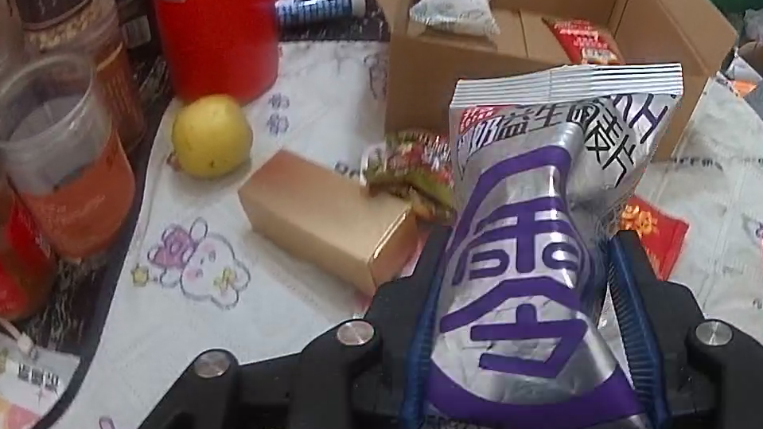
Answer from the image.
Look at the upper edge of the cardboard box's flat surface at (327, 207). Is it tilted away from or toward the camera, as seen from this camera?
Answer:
Away from the camera.
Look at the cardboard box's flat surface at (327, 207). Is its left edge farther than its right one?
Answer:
Yes.
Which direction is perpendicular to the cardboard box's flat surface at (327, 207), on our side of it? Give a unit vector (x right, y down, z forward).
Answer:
(-0.14, -0.60, -0.78)
